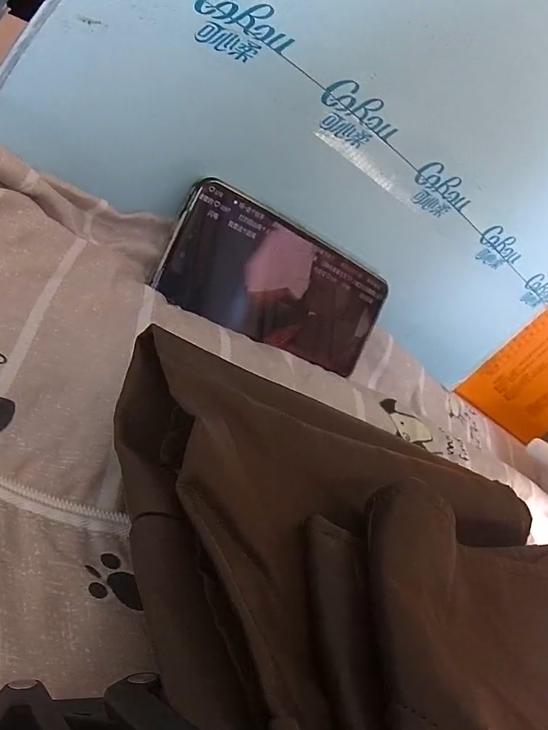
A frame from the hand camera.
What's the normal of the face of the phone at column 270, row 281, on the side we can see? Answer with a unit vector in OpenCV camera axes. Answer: [0.59, 0.21, -0.78]
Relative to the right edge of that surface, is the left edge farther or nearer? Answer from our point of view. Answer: Nearer
